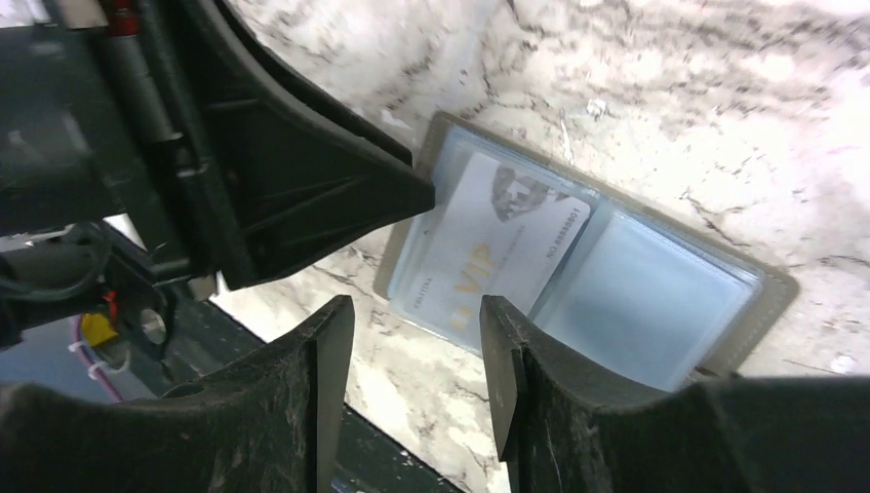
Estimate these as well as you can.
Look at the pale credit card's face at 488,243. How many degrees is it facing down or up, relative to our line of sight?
Down by 20°
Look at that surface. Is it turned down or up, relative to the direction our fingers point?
Up
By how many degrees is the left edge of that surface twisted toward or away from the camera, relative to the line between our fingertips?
Away by 14°
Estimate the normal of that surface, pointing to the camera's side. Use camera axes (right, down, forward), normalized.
(-0.24, 0.34, -0.91)
